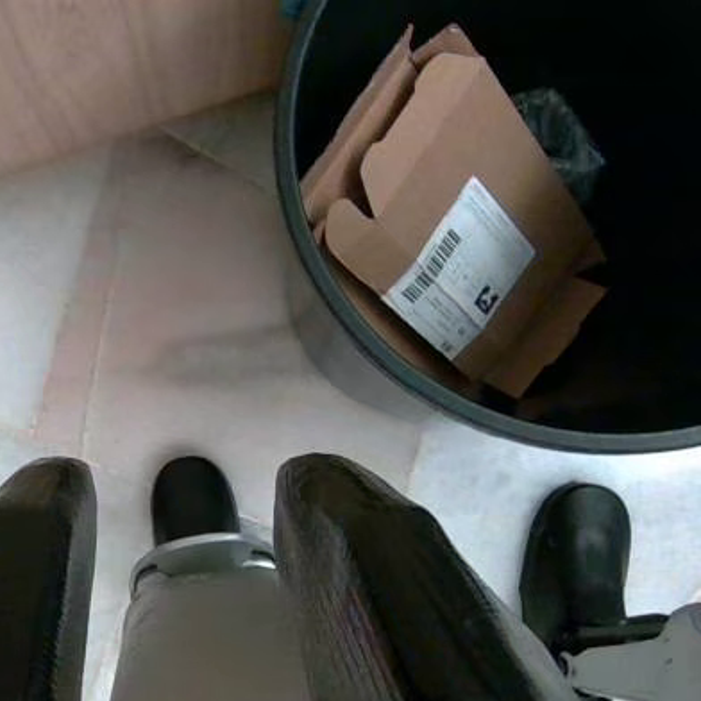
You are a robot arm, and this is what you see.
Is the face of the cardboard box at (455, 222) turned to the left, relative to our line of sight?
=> No.
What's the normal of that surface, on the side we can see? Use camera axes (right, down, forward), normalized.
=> x=0.63, y=0.39, z=-0.67
